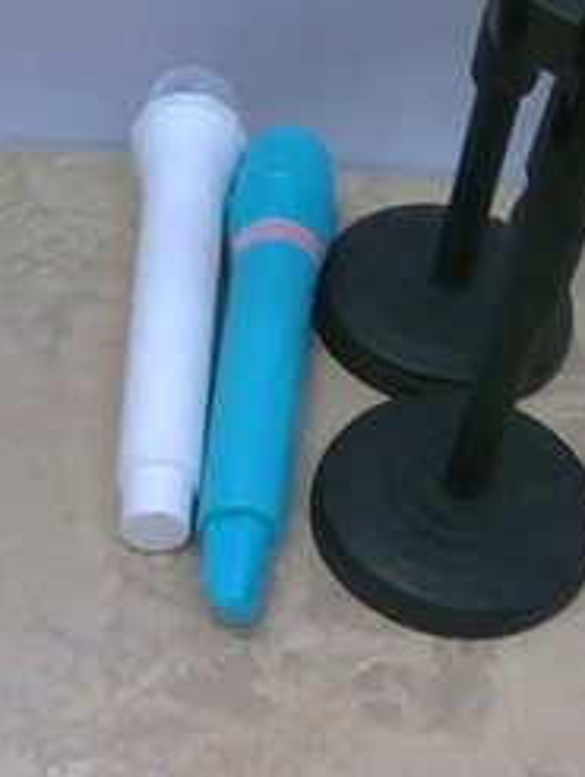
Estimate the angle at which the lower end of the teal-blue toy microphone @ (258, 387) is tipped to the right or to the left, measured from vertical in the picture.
7° left
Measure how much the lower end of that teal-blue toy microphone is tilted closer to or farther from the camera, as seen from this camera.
43° closer
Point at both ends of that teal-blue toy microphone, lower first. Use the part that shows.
(227, 625) and (291, 127)
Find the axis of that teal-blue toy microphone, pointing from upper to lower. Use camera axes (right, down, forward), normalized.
(-0.08, 0.74, -0.66)
